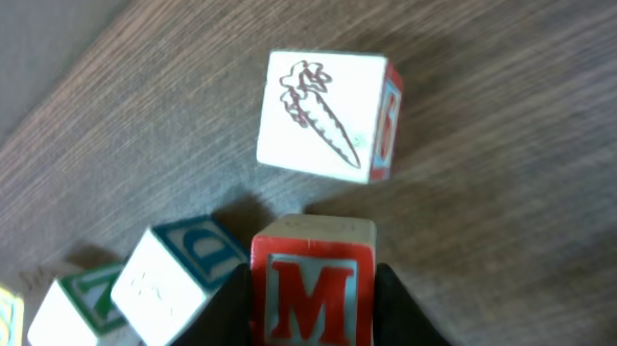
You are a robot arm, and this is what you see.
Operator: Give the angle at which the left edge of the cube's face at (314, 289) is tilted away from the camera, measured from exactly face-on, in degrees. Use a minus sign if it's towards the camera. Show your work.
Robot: Normal (right, down, forward): (-0.17, 0.03, -0.98)
Result: 9
